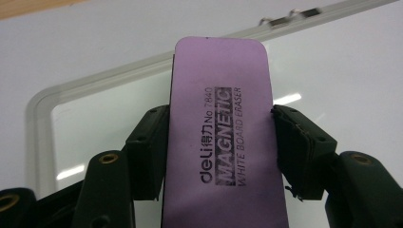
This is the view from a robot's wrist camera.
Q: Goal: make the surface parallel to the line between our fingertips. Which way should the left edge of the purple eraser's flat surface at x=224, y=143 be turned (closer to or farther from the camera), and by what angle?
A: Turn it 2° farther from the camera.
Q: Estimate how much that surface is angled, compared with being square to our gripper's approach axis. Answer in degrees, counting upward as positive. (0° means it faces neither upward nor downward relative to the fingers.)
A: 40
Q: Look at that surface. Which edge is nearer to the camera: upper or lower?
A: The lower edge.
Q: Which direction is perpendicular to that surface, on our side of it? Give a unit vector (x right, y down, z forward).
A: (0.03, -0.38, -0.92)
